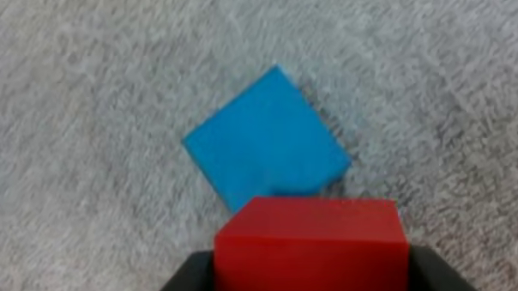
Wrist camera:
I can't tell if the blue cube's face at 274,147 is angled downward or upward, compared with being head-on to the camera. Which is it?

up

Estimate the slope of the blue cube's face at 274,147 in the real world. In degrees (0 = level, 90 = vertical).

4 degrees

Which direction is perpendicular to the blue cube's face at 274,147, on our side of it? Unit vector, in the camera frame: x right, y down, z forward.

[-0.12, -0.21, -0.97]

